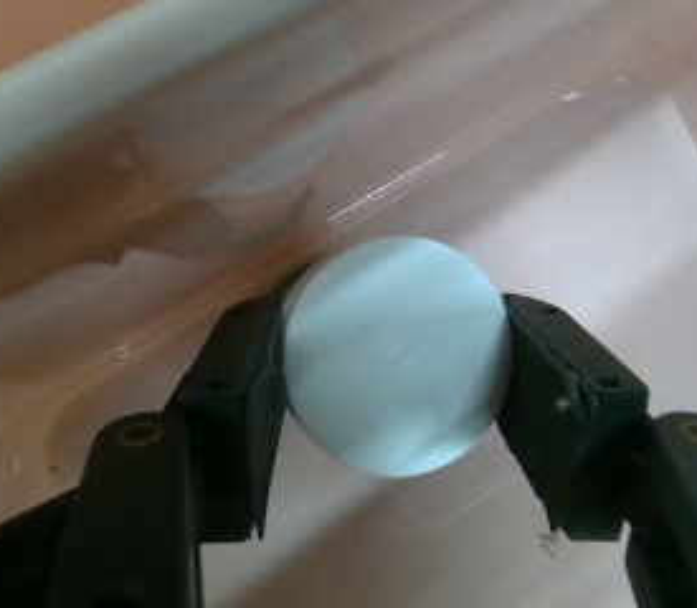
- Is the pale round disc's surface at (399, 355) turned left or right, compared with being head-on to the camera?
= right
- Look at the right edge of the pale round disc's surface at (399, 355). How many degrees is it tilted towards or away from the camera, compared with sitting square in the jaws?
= 5° away
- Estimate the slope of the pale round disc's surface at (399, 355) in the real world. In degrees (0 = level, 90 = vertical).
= 4°
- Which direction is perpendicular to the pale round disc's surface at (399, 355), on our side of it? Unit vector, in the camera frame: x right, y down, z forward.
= x=0.11, y=-0.03, z=-0.99
